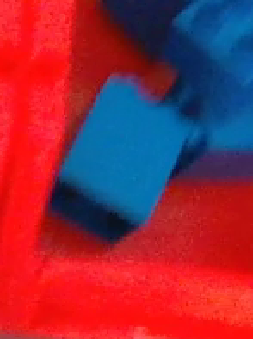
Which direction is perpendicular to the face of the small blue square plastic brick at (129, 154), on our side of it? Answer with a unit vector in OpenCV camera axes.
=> x=0.36, y=-0.33, z=-0.87
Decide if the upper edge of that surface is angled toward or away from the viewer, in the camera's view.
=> Away from the viewer
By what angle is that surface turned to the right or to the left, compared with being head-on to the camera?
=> To the right by 23 degrees
